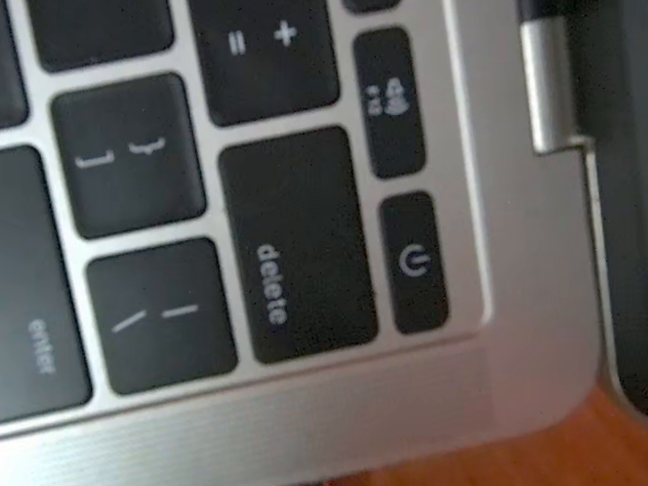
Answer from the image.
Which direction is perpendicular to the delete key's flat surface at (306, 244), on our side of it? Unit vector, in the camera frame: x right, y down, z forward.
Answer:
(0.15, 0.25, -0.95)
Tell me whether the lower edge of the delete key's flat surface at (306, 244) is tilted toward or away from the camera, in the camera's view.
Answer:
Away from the camera.
